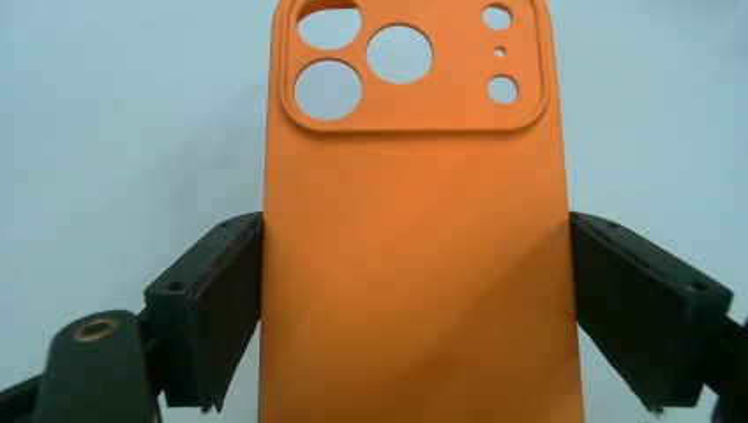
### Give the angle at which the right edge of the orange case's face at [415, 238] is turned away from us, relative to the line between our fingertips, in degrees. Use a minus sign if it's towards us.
0

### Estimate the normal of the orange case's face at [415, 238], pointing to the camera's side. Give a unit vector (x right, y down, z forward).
x=0.00, y=-0.13, z=-0.99

